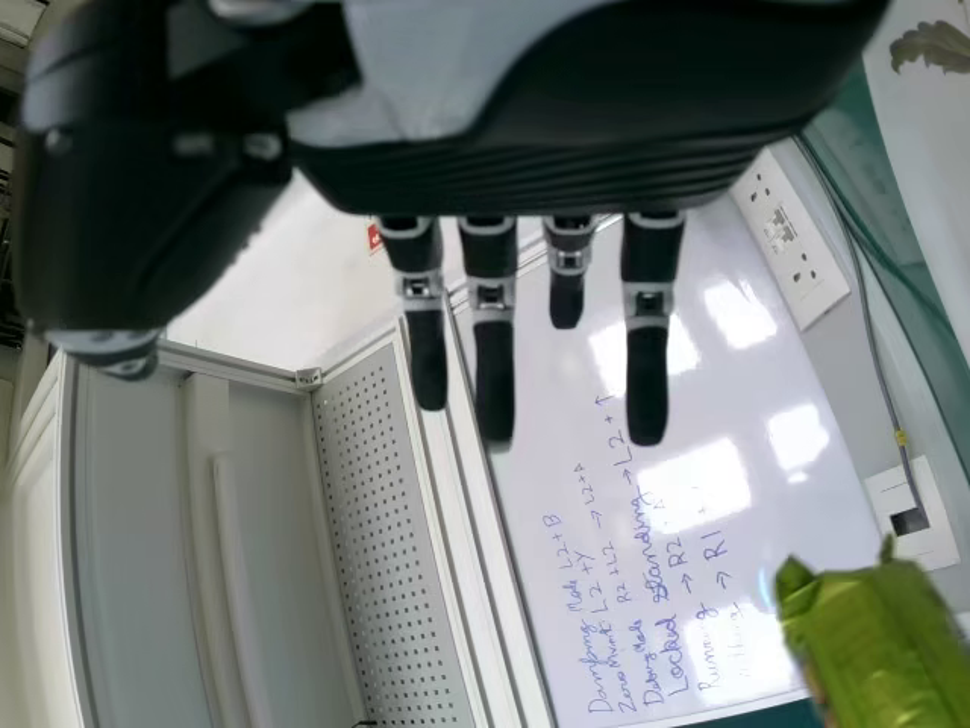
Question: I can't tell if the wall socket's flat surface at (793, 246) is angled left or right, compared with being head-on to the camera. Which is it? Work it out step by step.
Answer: Normal (right, down, forward): (-0.85, 0.04, -0.53)
Result: Left

